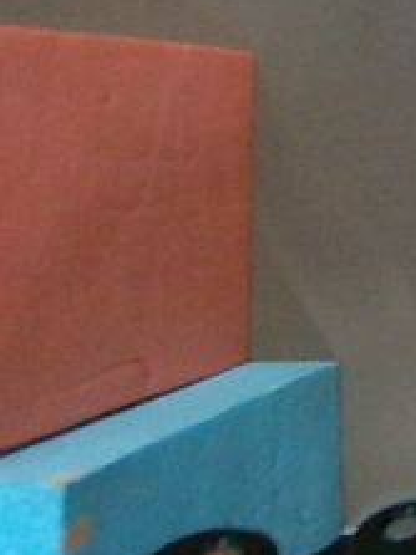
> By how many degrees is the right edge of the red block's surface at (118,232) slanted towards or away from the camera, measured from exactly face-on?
51° away from the camera
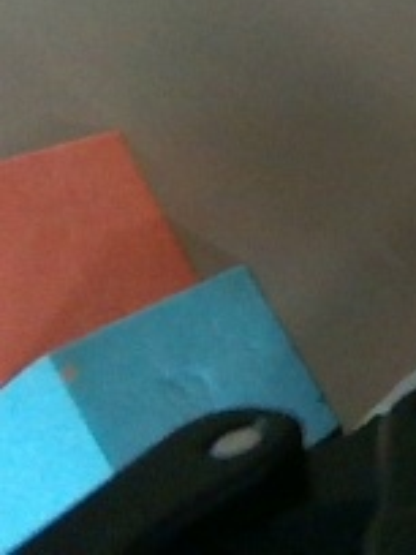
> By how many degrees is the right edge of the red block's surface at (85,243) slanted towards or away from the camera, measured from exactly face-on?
31° away from the camera
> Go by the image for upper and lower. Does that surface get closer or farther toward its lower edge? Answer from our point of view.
closer
